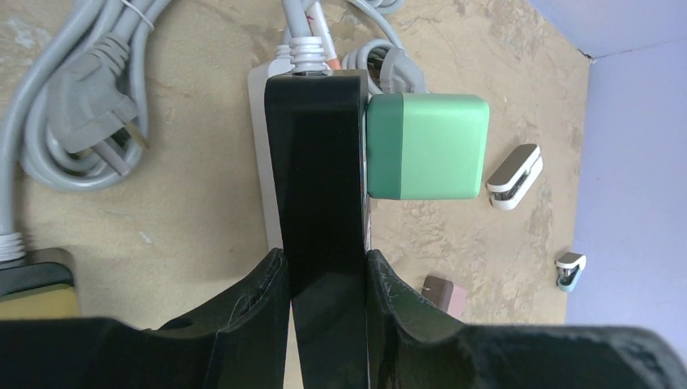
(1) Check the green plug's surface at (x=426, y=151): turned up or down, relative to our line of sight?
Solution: down
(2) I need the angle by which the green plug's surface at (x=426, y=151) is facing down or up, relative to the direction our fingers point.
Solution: 31° up
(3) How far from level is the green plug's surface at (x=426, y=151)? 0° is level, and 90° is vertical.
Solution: 40°
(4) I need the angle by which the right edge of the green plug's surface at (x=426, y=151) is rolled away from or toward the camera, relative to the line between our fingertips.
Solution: 0°
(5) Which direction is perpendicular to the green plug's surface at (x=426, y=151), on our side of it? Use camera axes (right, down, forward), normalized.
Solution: x=-0.01, y=0.27, z=-0.96
